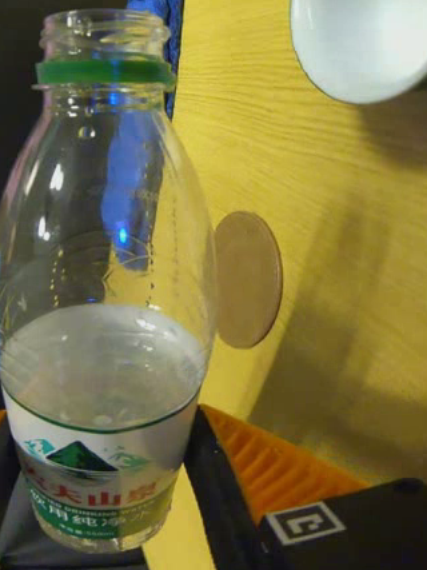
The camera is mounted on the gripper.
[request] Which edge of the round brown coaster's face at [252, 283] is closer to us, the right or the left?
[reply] The right edge.
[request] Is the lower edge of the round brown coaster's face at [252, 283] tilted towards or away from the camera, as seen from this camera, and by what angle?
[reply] 6° away from the camera.
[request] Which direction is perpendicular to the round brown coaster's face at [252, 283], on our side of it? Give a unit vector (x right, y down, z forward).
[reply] (-0.89, 0.05, -0.46)
